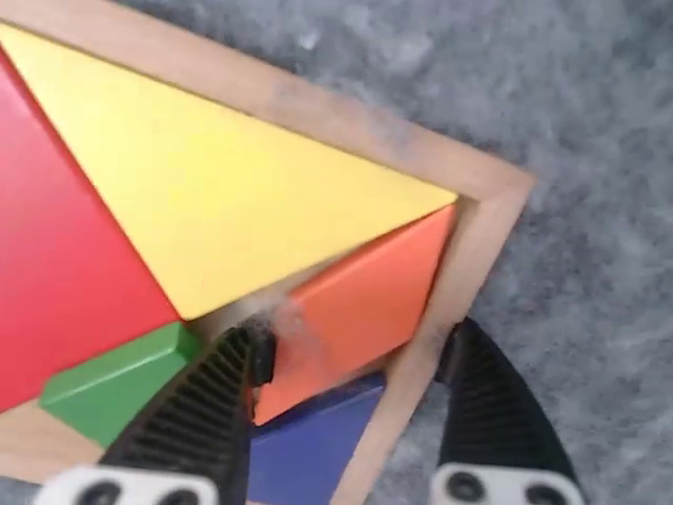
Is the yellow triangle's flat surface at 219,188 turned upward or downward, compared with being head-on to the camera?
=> Down.
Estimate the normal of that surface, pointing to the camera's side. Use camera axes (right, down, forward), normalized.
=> x=0.06, y=0.41, z=-0.91
